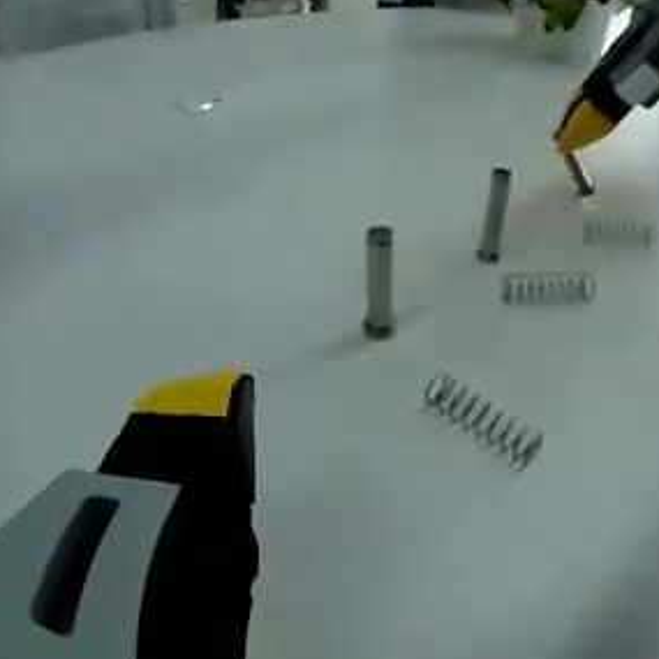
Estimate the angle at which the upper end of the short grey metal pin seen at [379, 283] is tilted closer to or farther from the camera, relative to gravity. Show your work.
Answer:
Ends: upper [379, 227]; lower [380, 338]
Axis, lower to upper (right, down, forward): (-0.07, -0.68, -0.73)
Up: (-0.06, -0.72, -0.69)
Result: Closer to the camera by 3°.
